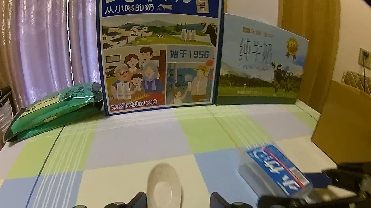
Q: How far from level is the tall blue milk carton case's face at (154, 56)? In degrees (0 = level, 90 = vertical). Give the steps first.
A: Normal (right, down, forward): (0.32, 0.38, -0.87)
Up: (0.06, -0.92, -0.40)
Result: 89°
